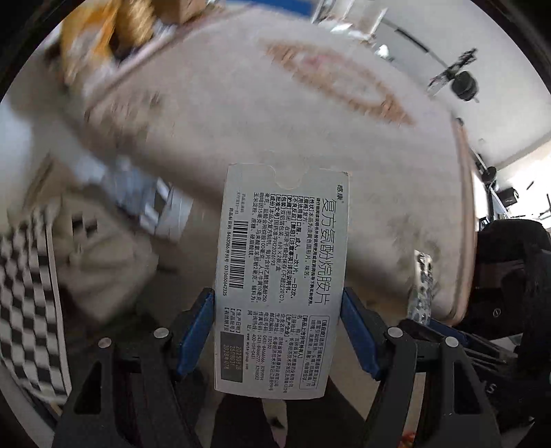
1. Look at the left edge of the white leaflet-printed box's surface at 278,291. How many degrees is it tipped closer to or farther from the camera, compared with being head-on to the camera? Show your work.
Normal (right, down, forward): x=-0.04, y=-0.11, z=-0.99
Result: 2° farther
